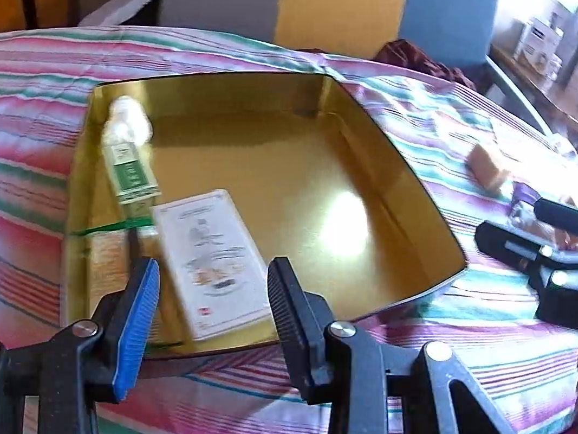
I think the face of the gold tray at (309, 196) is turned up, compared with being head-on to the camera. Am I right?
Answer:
Yes.
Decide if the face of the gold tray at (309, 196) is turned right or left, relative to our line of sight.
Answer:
Right.
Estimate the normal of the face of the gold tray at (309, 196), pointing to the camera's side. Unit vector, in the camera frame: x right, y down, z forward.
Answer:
x=0.22, y=-0.60, z=-0.77
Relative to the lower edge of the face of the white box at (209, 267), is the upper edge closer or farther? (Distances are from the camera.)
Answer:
Farther.
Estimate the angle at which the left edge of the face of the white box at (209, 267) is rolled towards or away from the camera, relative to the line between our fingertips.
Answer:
0 degrees.
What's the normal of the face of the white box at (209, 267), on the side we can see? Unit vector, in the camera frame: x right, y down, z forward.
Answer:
x=0.18, y=-0.62, z=-0.77
